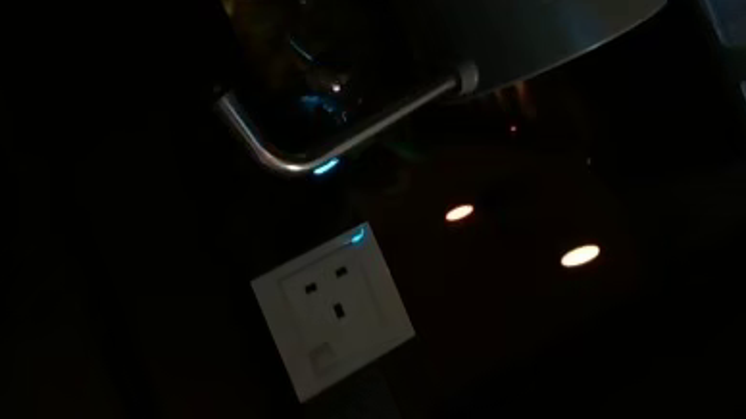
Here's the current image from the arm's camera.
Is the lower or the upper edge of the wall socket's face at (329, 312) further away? the lower edge
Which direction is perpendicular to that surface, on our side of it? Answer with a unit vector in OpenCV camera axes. [0.23, 0.13, -0.97]
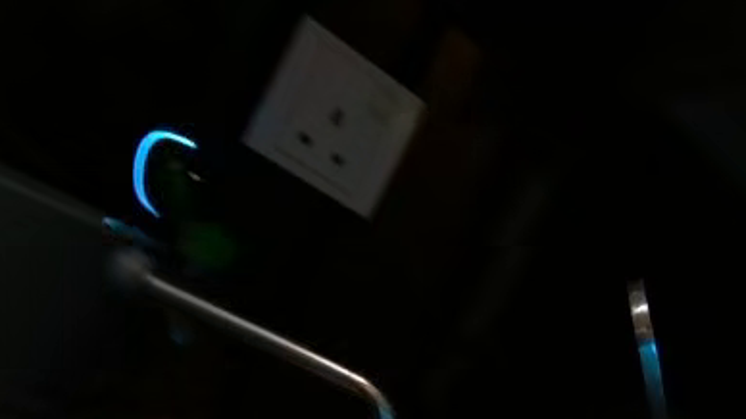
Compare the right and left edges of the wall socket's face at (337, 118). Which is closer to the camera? the left edge
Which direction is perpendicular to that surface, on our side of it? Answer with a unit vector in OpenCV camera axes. [0.31, 0.03, -0.95]
